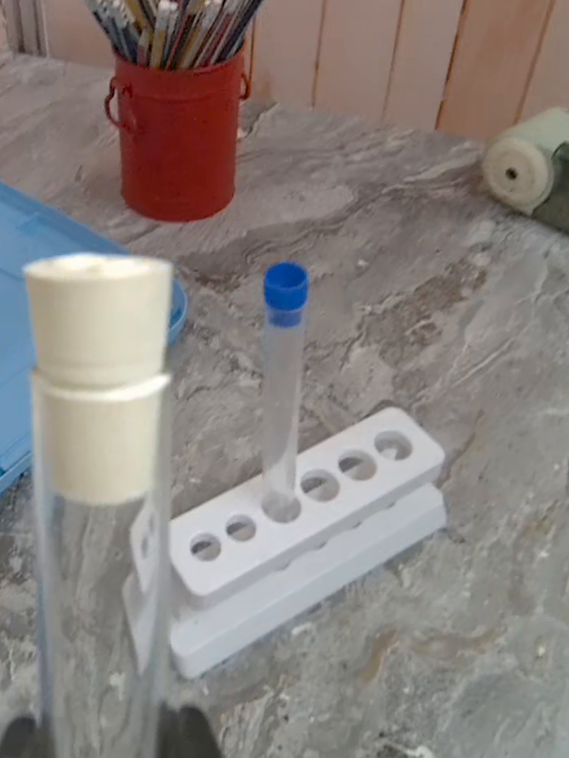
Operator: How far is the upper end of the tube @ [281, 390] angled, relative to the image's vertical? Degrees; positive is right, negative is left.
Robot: 2
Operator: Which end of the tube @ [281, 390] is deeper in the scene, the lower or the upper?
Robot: lower
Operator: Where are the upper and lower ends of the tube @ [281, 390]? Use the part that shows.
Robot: [286, 262] and [276, 521]
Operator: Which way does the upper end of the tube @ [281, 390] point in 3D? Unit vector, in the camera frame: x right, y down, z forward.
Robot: [0.04, -0.73, -0.68]
